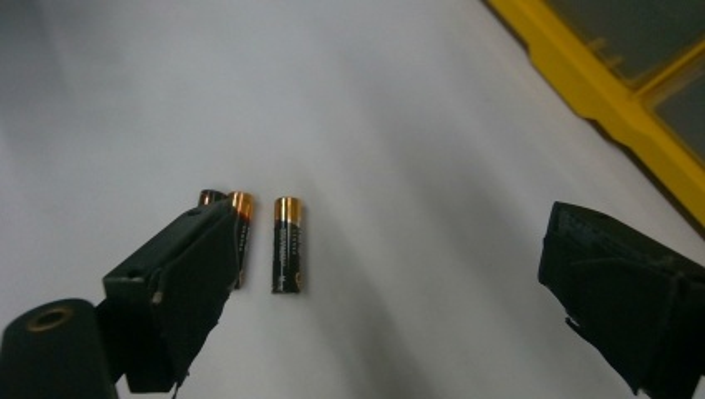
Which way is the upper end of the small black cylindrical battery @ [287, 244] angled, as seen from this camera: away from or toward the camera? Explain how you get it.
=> Ends: upper [289, 196]; lower [286, 293]
Axis, lower to upper (right, down, forward): x=-0.02, y=-0.96, z=0.29
Result: Away from the camera.
